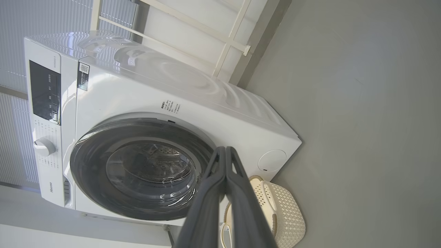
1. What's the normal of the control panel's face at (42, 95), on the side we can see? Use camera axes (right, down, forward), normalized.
x=0.00, y=0.49, z=-0.87
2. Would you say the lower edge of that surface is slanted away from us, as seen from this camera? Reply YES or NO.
YES
